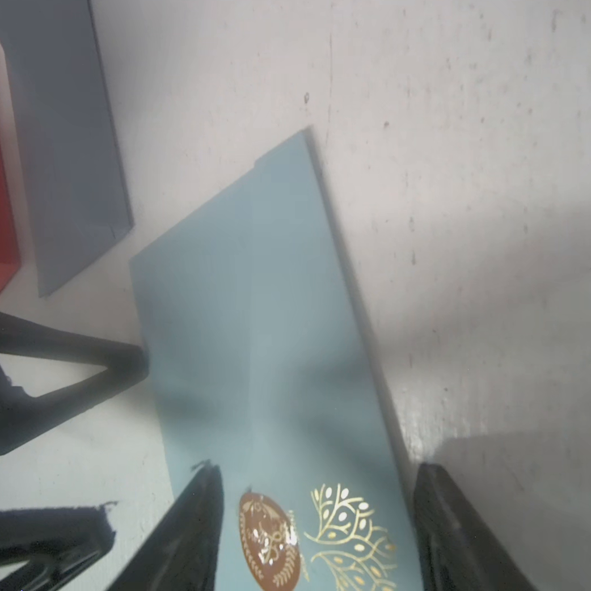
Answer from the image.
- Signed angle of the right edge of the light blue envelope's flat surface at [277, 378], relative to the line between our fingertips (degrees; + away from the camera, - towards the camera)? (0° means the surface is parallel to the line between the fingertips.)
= -35
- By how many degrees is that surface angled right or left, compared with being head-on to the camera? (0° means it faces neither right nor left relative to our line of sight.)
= 40° left
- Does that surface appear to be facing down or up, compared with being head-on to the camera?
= Down
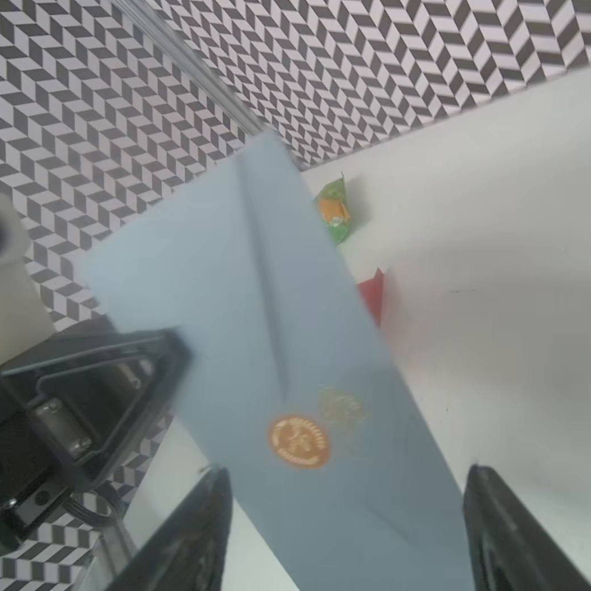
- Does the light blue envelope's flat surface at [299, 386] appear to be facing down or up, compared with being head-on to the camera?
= Down
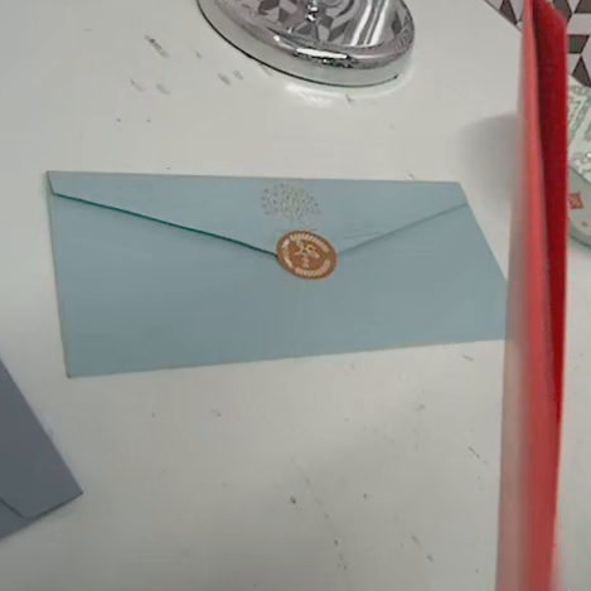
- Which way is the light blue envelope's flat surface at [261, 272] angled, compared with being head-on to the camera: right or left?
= Right
